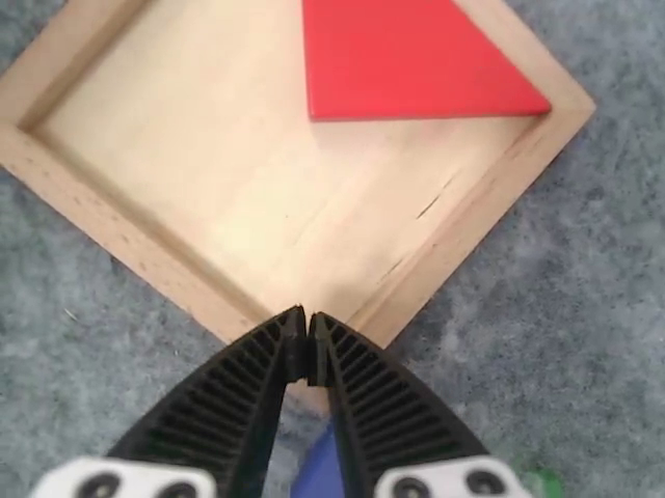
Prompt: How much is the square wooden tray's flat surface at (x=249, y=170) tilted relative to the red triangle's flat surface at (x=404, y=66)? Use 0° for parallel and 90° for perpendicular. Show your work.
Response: Normal (right, down, forward): [0.10, 0.12, -0.99]
Other normal: [0.09, 0.11, -0.99]
Result: 1°.

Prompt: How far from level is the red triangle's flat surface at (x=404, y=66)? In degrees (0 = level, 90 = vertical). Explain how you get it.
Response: Normal (right, down, forward): [0.09, 0.11, -0.99]
Up: [0.10, 0.13, -0.99]
Result: 1°.

